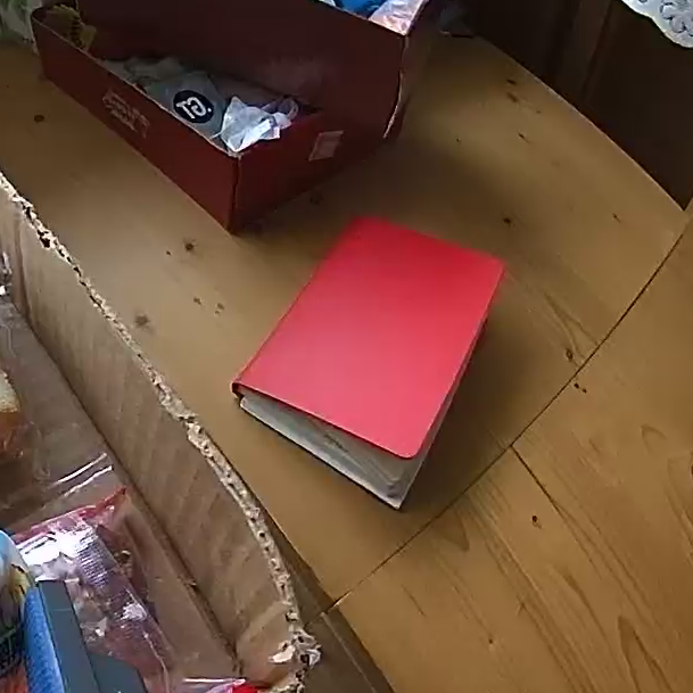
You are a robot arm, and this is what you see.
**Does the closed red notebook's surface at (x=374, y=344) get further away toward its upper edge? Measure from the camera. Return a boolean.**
true

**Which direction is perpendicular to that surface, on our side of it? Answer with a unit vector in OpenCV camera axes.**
(0.02, -0.64, -0.76)

